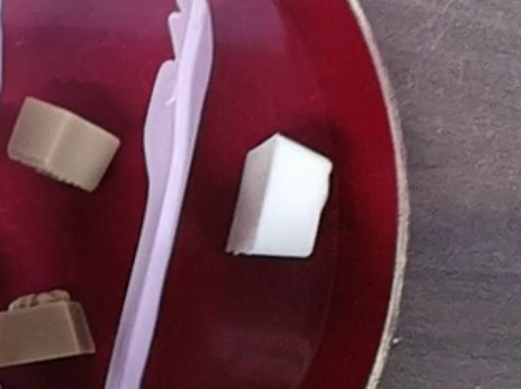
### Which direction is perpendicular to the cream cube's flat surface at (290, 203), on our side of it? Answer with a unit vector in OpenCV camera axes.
x=0.36, y=-0.07, z=-0.93

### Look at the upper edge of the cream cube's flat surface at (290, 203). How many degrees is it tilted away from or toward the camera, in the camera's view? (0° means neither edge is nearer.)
away from the camera by 4 degrees

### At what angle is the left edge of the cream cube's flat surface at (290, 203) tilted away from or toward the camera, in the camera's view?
toward the camera by 24 degrees

